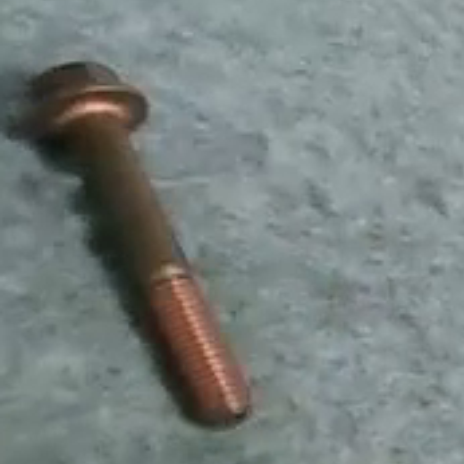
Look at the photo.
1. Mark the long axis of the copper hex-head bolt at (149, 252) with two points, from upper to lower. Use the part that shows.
(65, 65) and (229, 424)
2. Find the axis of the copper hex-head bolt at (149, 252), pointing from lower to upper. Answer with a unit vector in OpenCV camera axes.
x=-0.33, y=-0.81, z=0.49
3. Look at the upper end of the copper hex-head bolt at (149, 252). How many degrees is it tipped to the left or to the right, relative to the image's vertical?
25 degrees left.
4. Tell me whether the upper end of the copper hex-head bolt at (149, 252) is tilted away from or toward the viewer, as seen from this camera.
Away.
